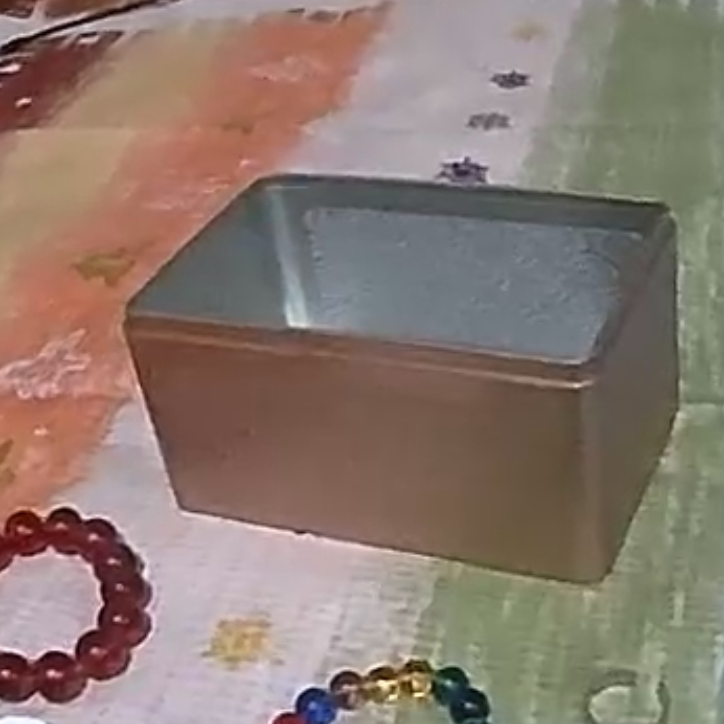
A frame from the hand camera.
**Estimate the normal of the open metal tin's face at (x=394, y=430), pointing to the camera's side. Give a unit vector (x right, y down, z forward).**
[-0.42, 0.52, -0.74]

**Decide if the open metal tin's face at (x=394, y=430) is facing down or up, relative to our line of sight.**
Down.

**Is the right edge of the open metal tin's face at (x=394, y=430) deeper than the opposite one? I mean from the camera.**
No.

